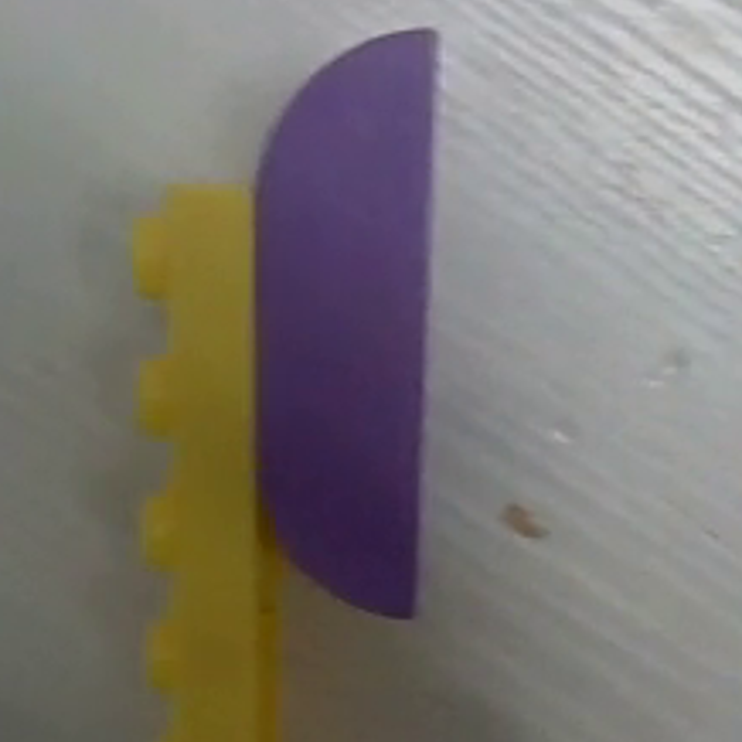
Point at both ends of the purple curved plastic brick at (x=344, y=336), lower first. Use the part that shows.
(x=339, y=613) and (x=351, y=27)
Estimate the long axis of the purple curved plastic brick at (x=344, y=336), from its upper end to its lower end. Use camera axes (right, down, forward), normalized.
(-0.03, 1.00, 0.05)
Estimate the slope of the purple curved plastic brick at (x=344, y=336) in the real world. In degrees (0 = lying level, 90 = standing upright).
3 deg.
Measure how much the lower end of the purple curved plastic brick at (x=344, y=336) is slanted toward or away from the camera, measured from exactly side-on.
2 deg away.
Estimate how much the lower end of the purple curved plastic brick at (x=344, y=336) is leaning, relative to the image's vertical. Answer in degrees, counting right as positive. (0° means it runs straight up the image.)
-1
